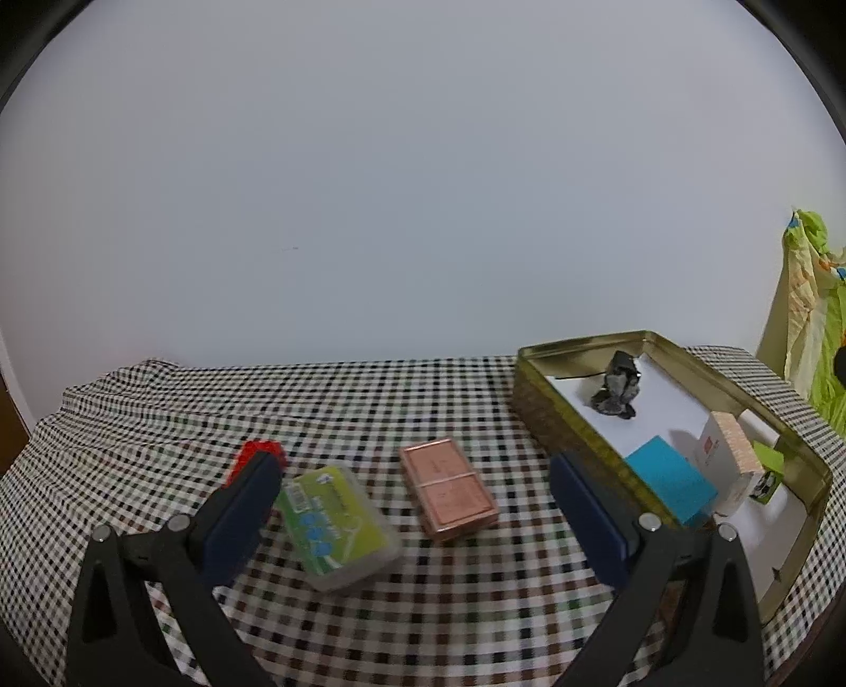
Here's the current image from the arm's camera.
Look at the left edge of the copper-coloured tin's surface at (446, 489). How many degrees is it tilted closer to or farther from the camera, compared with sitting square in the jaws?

Farther by 3°.

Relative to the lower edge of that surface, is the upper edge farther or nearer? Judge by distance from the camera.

Farther.

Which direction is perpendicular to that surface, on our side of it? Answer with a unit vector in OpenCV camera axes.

[-0.03, -0.91, -0.42]

